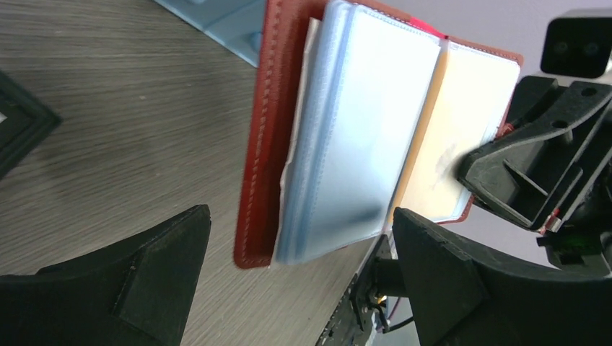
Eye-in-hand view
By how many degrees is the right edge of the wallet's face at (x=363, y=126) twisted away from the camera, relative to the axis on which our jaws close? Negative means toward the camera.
36
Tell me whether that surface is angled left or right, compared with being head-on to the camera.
Right
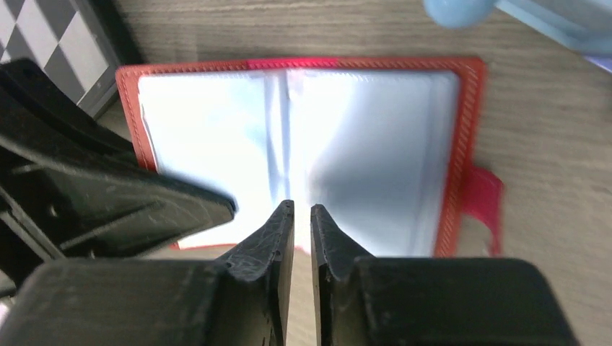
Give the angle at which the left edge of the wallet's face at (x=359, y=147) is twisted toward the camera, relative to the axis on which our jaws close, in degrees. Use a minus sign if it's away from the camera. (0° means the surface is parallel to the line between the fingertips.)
-25
